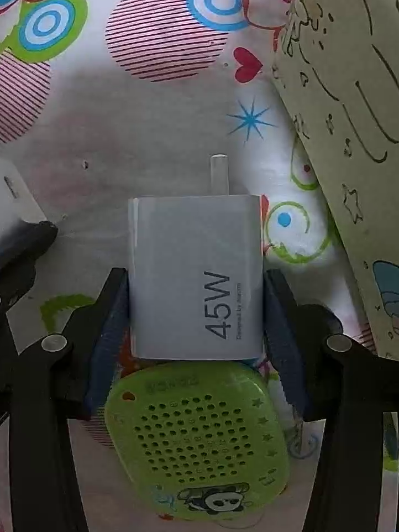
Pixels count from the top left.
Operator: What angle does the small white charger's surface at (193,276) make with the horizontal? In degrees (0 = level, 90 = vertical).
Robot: 4 degrees.
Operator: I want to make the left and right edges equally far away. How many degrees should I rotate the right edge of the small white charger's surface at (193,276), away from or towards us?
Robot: Turn it away from us by 4 degrees.
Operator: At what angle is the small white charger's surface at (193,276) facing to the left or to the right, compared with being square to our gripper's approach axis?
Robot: To the left by 4 degrees.
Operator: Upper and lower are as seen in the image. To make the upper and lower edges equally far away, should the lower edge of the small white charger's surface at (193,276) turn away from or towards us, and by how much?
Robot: Turn it towards us by 2 degrees.
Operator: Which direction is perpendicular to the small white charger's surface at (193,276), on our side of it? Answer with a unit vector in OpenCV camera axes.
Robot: x=-0.05, y=0.00, z=-1.00
